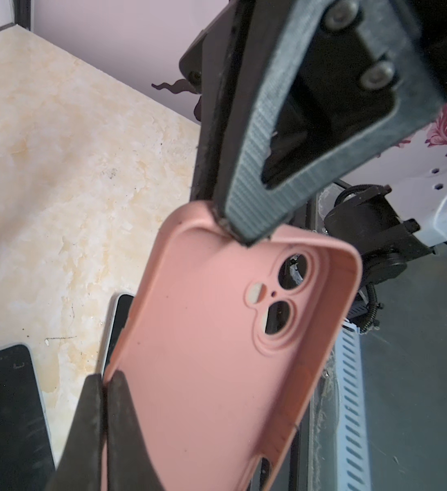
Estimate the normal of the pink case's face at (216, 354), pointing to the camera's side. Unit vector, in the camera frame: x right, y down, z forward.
x=0.61, y=0.26, z=-0.75
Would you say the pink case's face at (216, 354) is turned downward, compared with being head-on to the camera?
Yep
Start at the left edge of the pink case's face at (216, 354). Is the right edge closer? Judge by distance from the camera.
Nope
